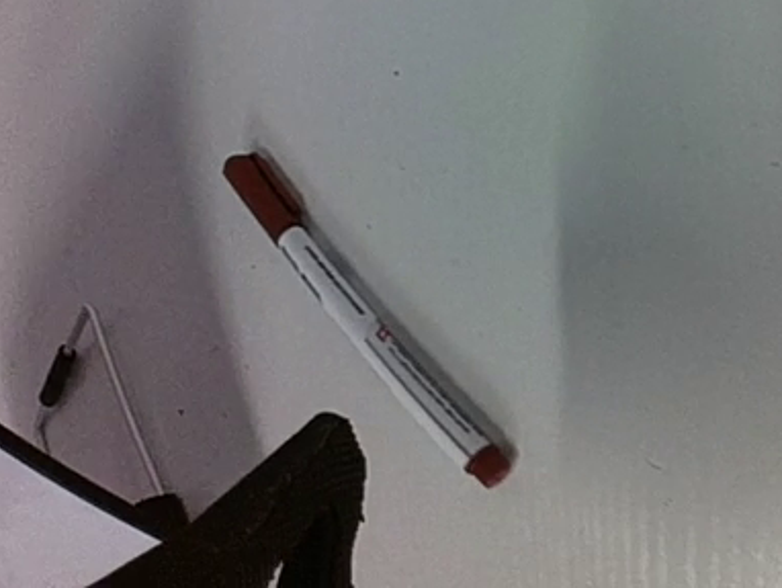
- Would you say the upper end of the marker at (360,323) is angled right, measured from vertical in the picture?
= No
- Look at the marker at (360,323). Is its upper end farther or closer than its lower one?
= Farther
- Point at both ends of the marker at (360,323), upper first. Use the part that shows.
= (235,153) and (501,480)
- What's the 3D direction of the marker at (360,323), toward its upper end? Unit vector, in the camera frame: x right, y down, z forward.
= (-0.58, -0.66, 0.48)
